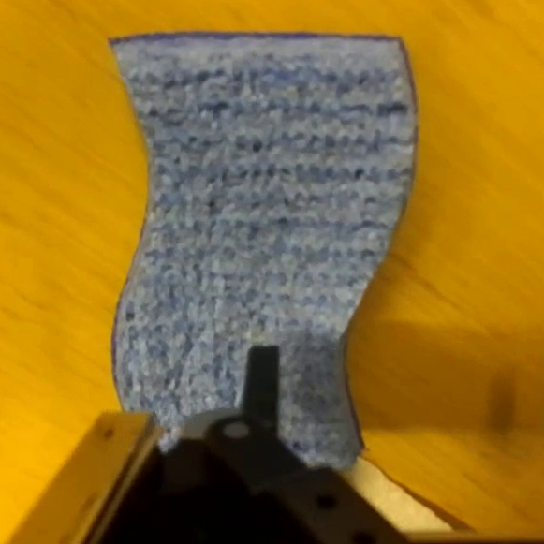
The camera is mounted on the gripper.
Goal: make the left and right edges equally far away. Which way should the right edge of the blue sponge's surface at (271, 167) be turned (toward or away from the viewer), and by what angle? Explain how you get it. Normal (right, down, forward): x=-0.08, y=0.35, z=-0.93
Result: turn it 5° away from the viewer
